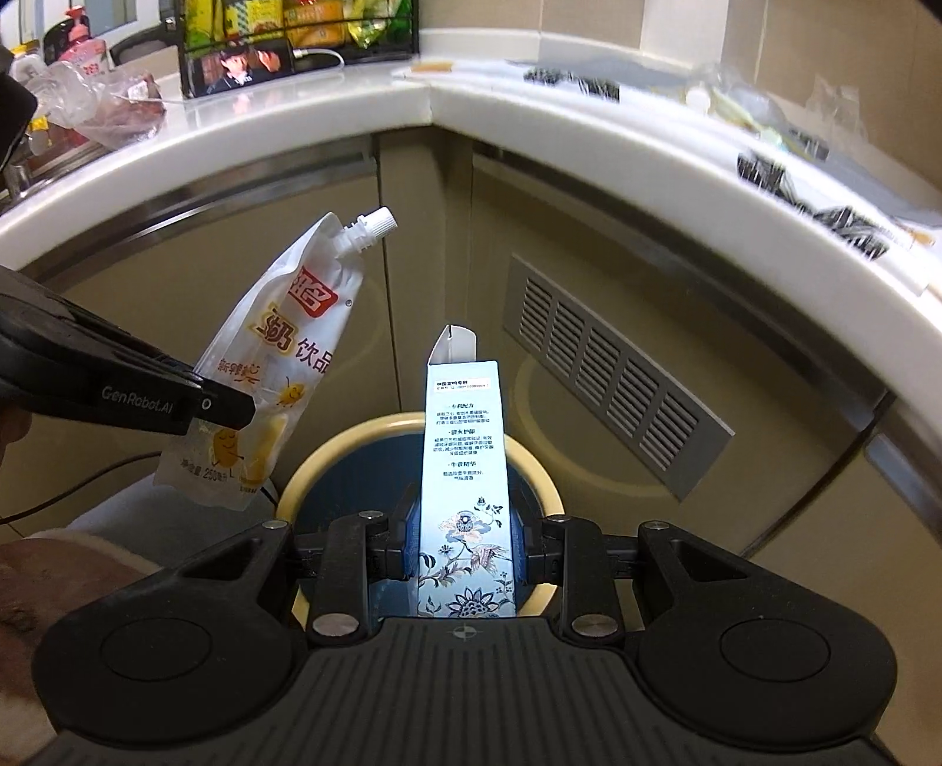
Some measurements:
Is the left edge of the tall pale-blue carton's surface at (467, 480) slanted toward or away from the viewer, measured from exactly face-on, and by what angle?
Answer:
away by 7 deg
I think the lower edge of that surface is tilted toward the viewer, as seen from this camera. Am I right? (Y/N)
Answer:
Y
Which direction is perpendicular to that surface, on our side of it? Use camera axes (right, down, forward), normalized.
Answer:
[-0.10, -0.69, -0.71]
